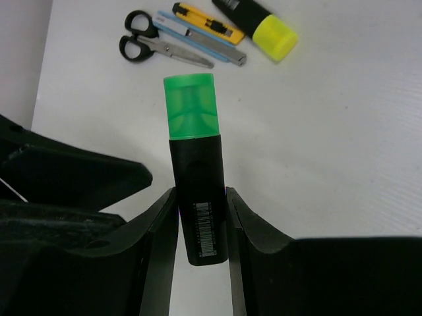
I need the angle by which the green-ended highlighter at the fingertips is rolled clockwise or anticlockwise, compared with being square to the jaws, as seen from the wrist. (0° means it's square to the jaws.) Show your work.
Ends: upper <191, 74>; lower <205, 265>
Axis, lower to upper (right, down, forward): x=-0.07, y=-0.98, z=-0.17
Fingers: x=0.00, y=-0.76, z=0.65
Result: 4 degrees anticlockwise
